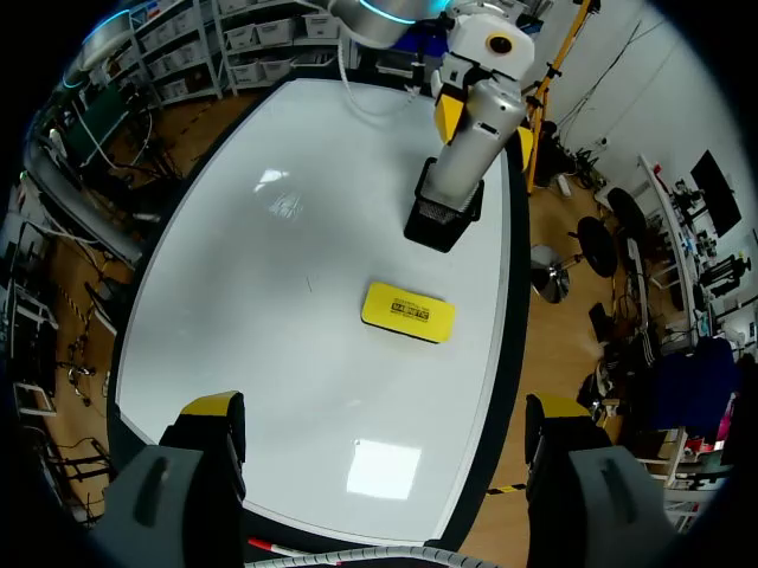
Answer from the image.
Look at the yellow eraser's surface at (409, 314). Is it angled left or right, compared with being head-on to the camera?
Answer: right
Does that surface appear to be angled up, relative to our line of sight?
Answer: yep
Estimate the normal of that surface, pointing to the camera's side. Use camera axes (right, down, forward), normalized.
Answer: [0.08, -0.30, -0.95]
